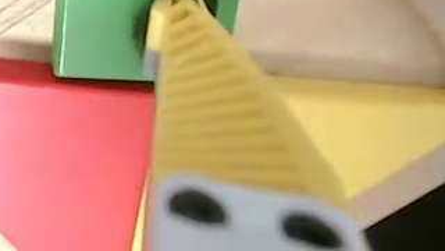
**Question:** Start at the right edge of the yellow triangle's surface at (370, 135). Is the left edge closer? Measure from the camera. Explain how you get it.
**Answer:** Normal (right, down, forward): x=0.24, y=0.61, z=-0.75
Result: Yes.

